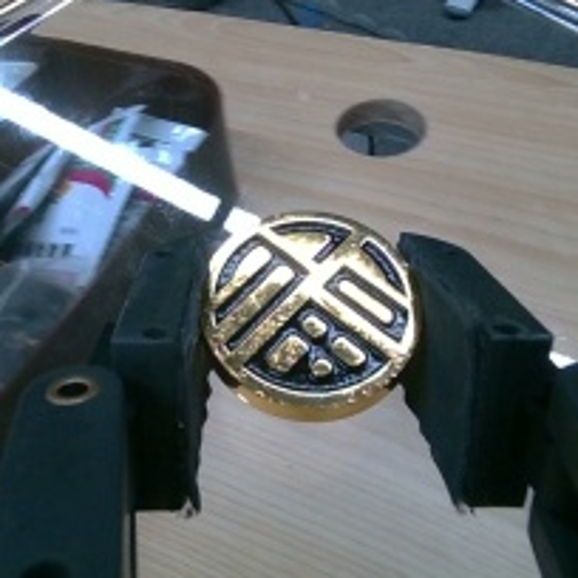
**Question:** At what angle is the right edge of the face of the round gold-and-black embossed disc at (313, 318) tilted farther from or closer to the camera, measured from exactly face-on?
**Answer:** Closer to the camera by 1 deg

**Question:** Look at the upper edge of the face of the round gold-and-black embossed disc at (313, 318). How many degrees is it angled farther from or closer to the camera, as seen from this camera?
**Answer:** Farther from the camera by 24 deg

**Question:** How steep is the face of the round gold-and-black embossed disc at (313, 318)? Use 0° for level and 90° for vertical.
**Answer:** 9 deg

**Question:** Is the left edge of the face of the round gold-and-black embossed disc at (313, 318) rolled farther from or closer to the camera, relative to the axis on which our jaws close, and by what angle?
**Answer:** Farther from the camera by 7 deg

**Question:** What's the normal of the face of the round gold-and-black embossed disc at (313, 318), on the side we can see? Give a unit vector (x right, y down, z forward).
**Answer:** [-0.06, -0.45, -0.89]

